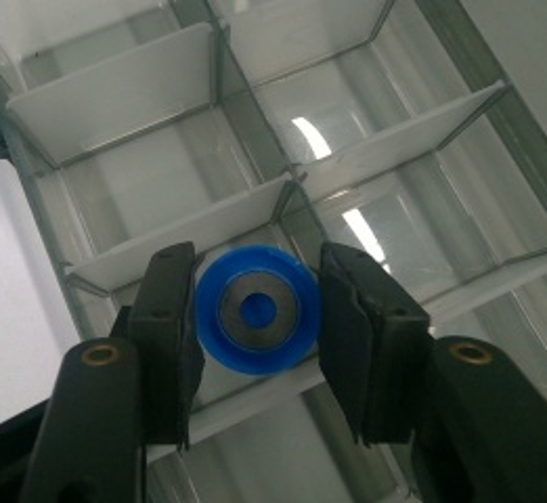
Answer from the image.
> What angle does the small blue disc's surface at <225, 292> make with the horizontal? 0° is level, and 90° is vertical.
16 degrees
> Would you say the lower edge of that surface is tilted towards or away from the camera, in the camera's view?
Away from the camera
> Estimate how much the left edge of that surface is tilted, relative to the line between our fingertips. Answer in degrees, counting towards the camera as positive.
-3
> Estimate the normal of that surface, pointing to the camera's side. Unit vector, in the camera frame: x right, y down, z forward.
[0.08, 0.07, -0.99]
